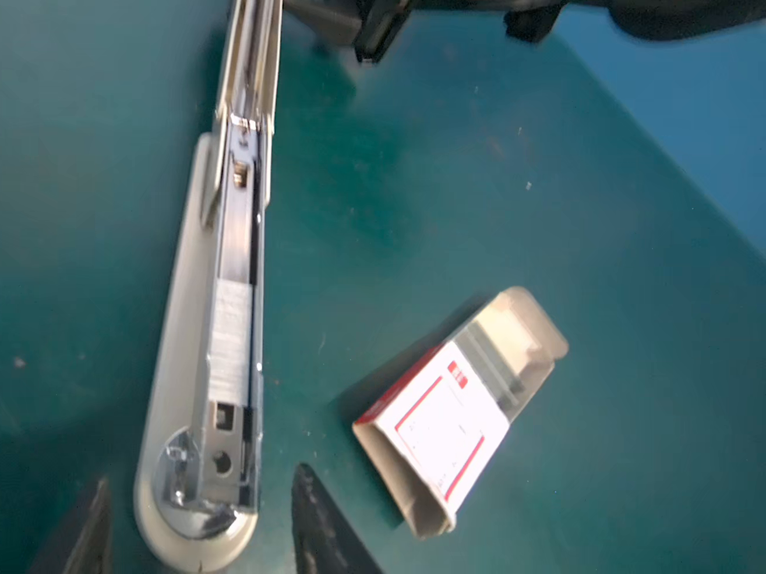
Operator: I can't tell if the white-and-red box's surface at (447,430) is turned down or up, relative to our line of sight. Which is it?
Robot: up
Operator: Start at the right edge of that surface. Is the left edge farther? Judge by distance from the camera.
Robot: no
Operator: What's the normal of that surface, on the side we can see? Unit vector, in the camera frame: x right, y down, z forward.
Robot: [0.70, -0.47, -0.54]
